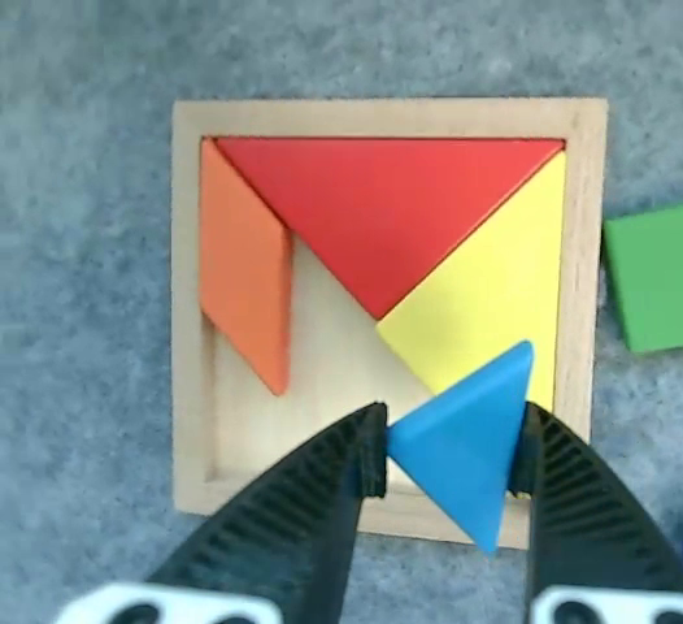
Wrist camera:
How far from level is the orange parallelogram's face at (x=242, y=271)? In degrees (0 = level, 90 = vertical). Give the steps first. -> Normal (right, down, forward): x=-0.32, y=0.08, z=-0.94
Up: x=-0.31, y=0.07, z=-0.95
Result: 1 degree.
